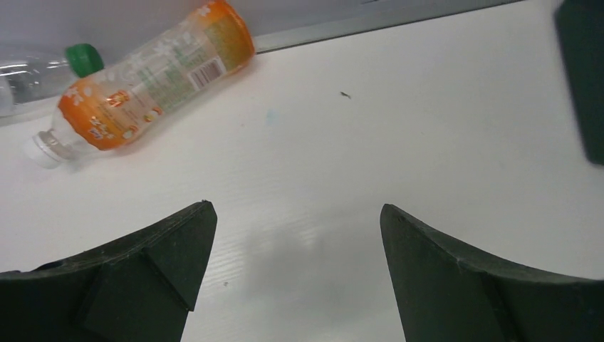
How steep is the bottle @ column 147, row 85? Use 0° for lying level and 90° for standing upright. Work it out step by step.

Ends: right column 243, row 22; left column 33, row 160
Axis, left to right (right, down, forward): (0.79, -0.60, 0.14)
Up: (0.05, -0.25, -0.97)
Result: 3 degrees

